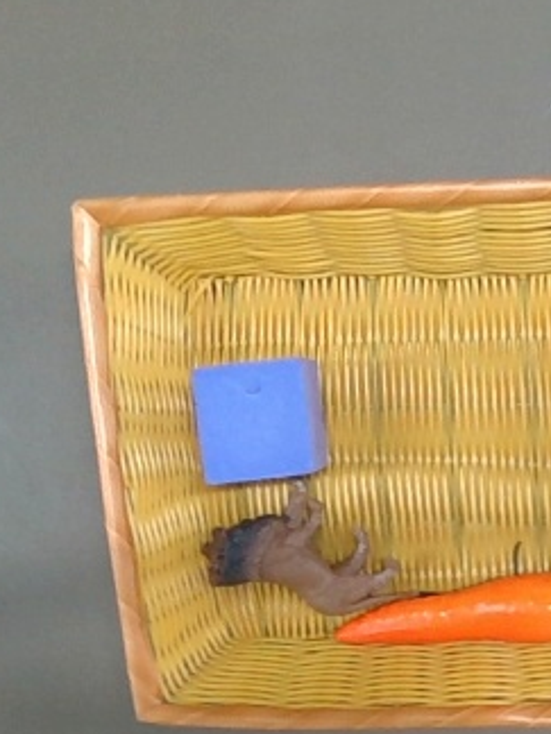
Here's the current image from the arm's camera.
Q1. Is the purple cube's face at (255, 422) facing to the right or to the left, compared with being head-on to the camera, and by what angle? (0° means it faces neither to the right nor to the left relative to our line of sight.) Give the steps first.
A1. Normal (right, down, forward): [-0.15, -0.09, -0.98]
Result: Left by 10°.

